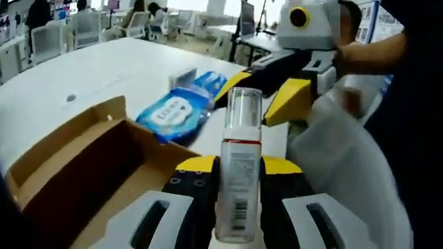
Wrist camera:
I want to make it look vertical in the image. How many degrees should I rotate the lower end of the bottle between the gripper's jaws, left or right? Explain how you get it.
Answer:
Ends: lower (233, 243); upper (246, 88)
Result: Turn it 5 degrees right.
